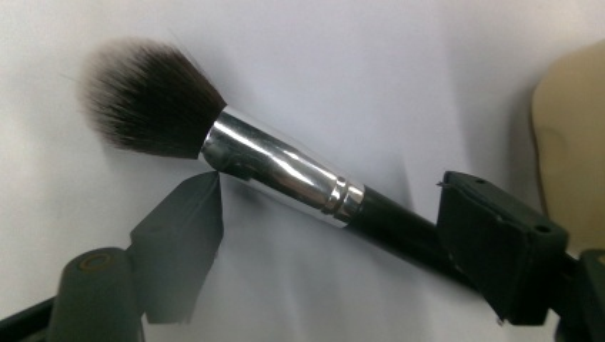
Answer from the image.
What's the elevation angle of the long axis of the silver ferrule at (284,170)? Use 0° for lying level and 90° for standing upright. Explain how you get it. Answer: Ends: right (356,211); left (211,128)
Axis, left to right (right, down, forward): x=0.85, y=0.49, z=0.19
Up: x=0.15, y=0.03, z=-0.99
Result: 3 degrees.
